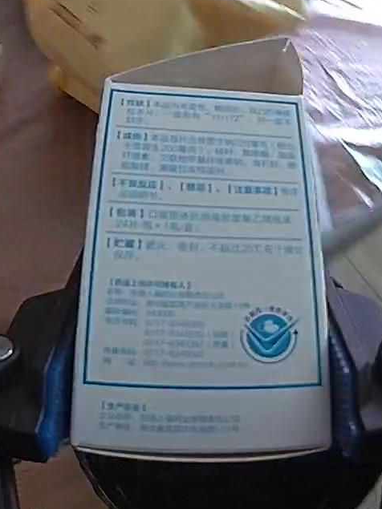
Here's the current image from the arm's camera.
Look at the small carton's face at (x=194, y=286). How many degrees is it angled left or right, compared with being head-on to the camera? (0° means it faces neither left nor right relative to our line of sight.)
4 degrees right.
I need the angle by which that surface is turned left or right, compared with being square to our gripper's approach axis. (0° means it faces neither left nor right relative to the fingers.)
5 degrees right.
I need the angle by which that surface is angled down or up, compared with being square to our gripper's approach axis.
44 degrees up.
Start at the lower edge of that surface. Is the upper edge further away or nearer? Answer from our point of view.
Further away.
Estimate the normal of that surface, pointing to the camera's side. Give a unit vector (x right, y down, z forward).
x=0.07, y=-0.28, z=-0.96
